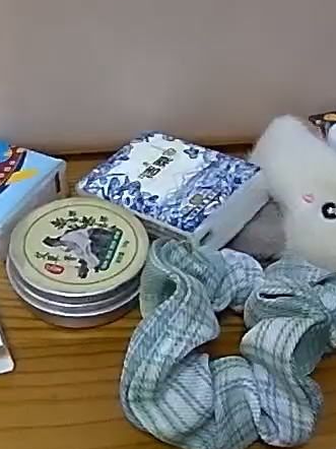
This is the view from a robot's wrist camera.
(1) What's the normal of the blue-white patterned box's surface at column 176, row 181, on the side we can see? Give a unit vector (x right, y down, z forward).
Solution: x=-0.18, y=-0.73, z=-0.66
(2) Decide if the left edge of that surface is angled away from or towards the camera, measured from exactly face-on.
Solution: Away from the camera
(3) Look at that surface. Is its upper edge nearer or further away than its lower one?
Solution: Further away
